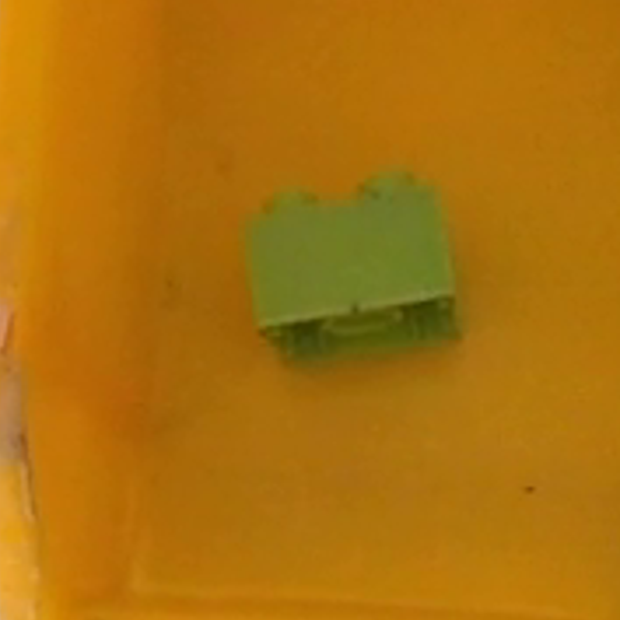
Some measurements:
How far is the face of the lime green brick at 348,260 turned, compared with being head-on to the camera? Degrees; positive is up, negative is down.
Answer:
25
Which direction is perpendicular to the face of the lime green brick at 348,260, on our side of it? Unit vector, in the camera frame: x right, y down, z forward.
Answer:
[-0.07, -0.39, -0.92]
